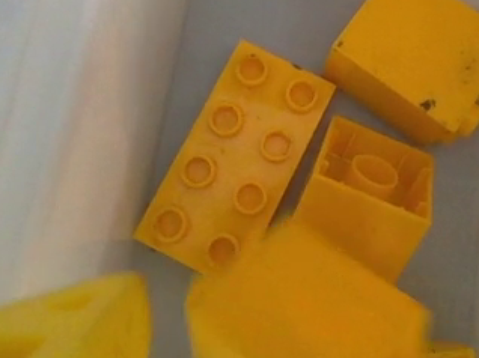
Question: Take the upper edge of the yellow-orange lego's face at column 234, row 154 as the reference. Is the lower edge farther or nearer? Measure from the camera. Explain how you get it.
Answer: Normal (right, down, forward): (-0.11, -0.16, -0.98)
Result: Nearer.

